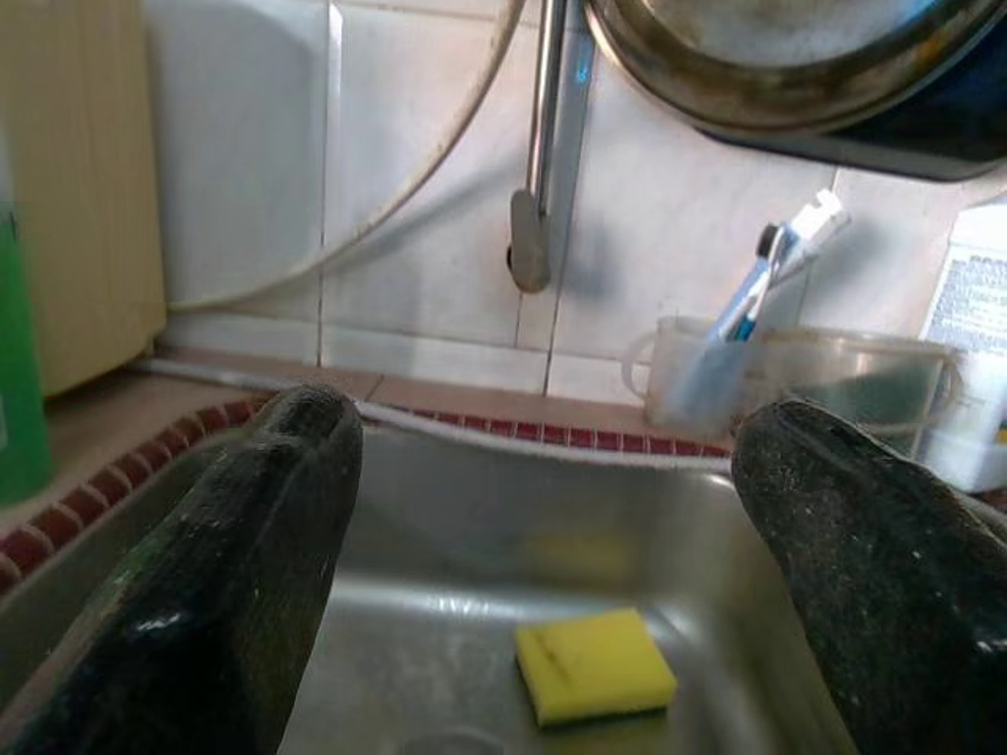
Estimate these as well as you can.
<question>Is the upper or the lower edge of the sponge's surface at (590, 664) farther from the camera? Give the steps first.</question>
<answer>Normal (right, down, forward): (0.06, -0.89, -0.45)
Result: Upper.</answer>
